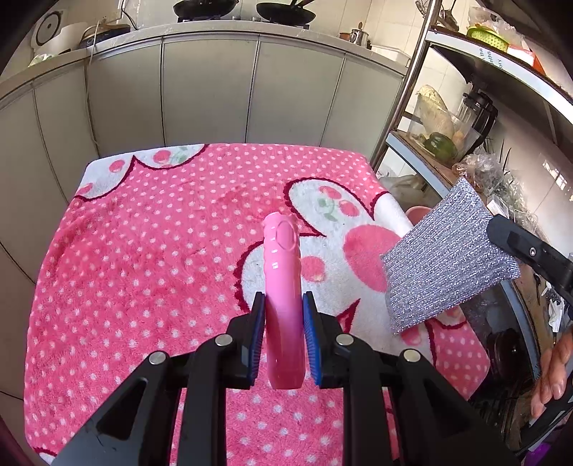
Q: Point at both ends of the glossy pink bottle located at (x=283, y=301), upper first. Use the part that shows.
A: (x=279, y=212) and (x=288, y=389)
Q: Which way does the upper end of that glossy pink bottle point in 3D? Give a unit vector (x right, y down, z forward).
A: x=-0.05, y=-0.86, z=0.50
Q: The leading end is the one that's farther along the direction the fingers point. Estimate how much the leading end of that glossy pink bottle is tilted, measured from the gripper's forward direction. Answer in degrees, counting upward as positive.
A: 47
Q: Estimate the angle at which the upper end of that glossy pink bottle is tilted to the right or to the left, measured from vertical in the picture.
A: 3 degrees to the left
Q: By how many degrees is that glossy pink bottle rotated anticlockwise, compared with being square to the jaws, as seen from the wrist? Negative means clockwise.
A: 4
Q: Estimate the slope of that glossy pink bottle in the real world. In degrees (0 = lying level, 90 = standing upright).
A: 12 degrees
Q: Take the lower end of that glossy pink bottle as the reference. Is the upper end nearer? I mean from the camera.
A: no
